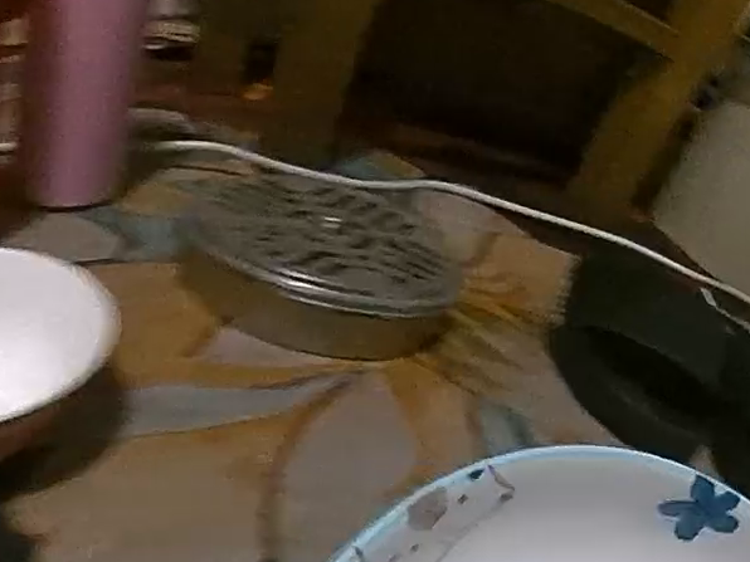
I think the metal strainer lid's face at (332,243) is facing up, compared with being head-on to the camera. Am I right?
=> Yes
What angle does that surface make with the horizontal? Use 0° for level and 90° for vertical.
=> 1°
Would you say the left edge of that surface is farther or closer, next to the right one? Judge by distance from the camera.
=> Closer
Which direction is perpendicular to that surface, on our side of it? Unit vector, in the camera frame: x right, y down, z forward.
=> (0.33, -0.83, -0.45)
